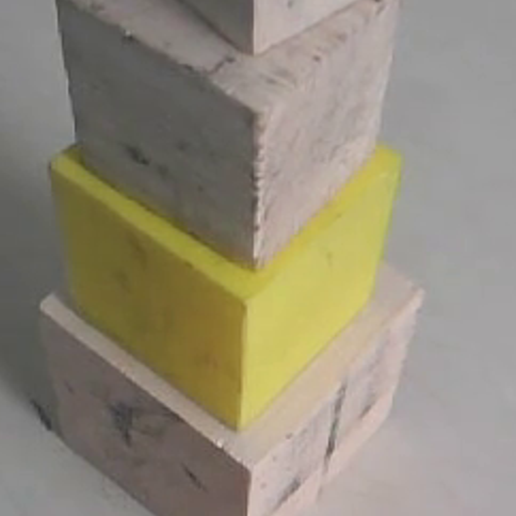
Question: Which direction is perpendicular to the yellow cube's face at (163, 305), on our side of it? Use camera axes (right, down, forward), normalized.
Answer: (-0.63, 0.58, -0.52)

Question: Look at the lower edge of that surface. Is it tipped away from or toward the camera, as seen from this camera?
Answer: away from the camera

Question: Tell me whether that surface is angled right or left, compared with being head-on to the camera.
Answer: left

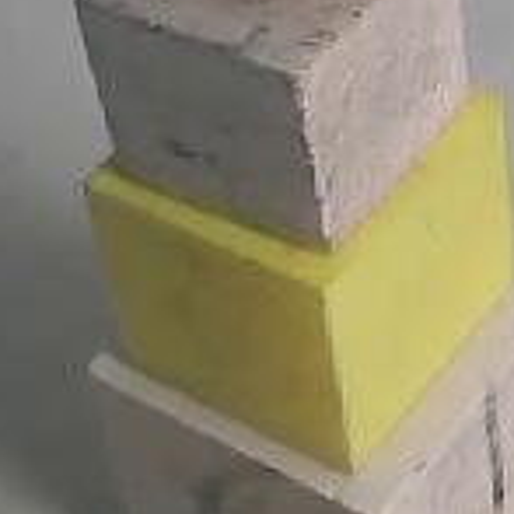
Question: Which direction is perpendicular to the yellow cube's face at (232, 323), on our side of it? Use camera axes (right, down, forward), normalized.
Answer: (-0.61, 0.64, -0.47)

